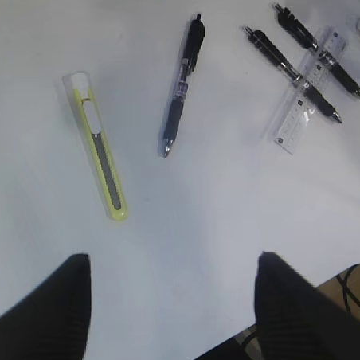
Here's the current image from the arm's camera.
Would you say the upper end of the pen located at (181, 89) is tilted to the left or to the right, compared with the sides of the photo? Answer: right
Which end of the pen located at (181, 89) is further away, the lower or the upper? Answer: upper
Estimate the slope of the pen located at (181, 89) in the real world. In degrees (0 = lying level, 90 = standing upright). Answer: 0°
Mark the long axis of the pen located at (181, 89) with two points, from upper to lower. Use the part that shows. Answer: (201, 14) and (163, 156)
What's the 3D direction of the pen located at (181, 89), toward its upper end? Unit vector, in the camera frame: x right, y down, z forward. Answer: (0.24, -0.94, 0.23)
